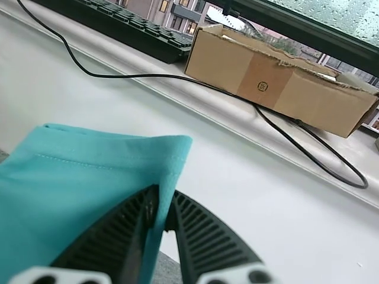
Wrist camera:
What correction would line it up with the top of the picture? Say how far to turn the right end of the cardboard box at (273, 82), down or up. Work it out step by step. Ends: right (367, 122); left (190, 46)
Result: turn it 23° up
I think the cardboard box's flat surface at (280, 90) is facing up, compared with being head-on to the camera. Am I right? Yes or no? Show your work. Normal (right, down, forward): x=-0.26, y=0.40, z=-0.88
Result: no
